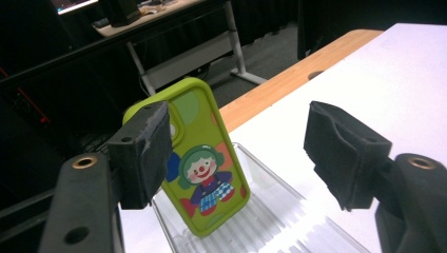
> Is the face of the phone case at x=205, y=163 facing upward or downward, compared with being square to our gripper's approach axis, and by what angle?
2 degrees down
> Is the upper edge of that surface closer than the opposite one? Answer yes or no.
Yes
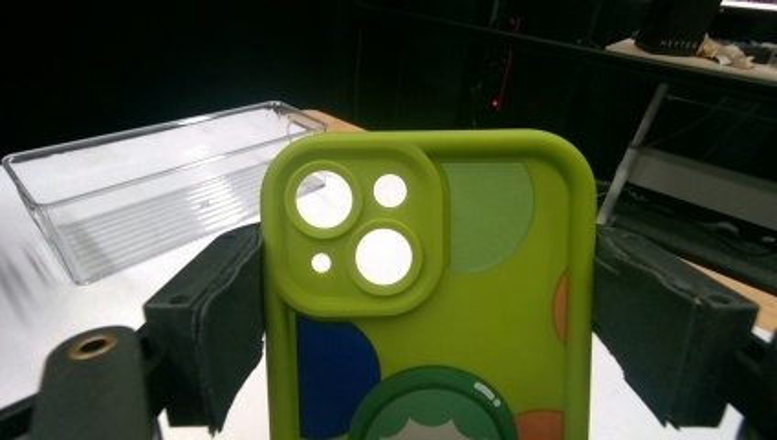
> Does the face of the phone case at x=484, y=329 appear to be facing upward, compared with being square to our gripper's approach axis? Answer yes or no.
Yes
